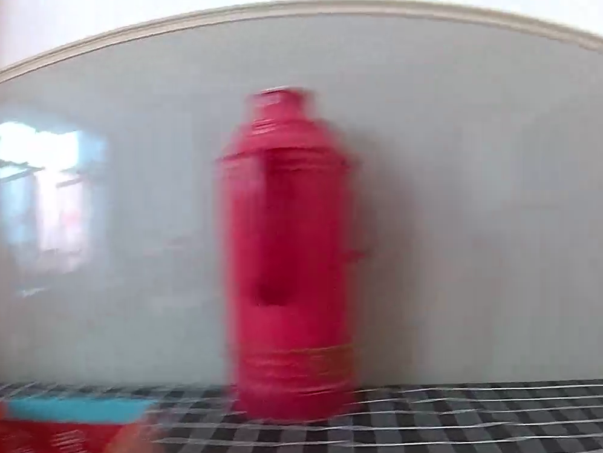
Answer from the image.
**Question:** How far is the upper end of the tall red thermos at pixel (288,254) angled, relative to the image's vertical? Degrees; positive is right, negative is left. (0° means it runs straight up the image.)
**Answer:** -3

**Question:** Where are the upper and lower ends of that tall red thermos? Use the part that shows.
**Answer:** (278,88) and (296,422)

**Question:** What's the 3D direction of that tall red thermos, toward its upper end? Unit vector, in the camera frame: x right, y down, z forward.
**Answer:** (-0.05, -1.00, 0.02)

